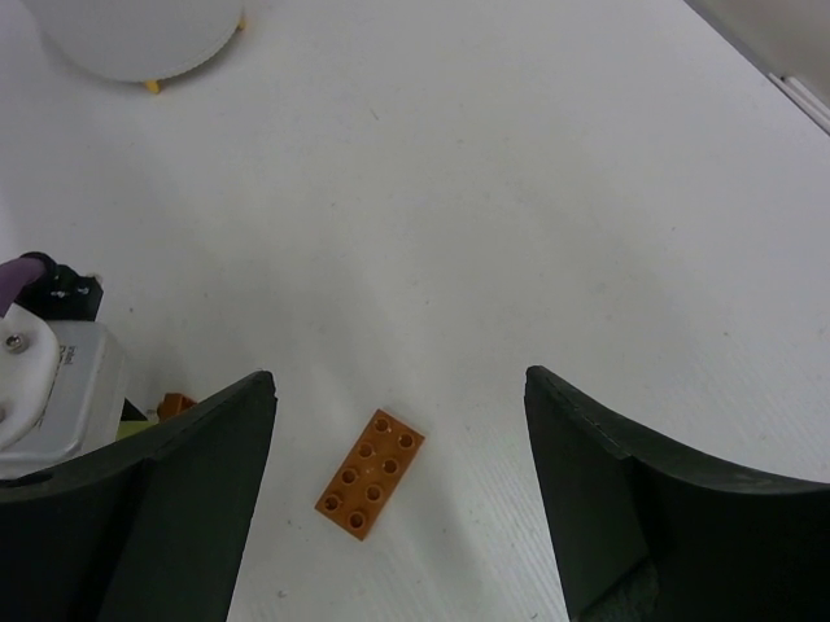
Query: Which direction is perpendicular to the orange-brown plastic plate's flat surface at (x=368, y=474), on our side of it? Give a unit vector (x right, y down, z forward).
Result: (-0.06, -0.38, -0.92)
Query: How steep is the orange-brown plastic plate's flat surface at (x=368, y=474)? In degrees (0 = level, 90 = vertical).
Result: 2°
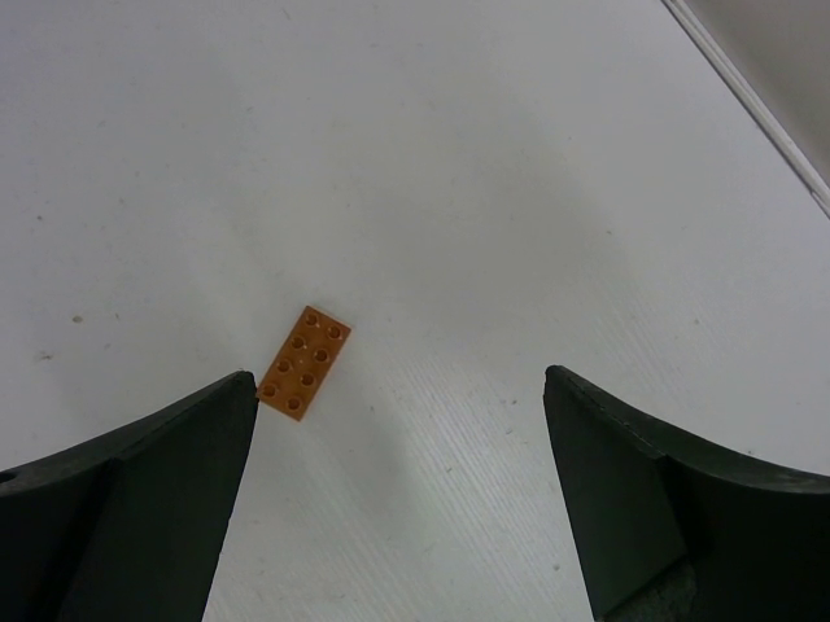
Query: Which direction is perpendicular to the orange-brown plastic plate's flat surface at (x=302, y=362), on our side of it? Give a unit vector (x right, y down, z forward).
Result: (0.08, -0.23, -0.97)
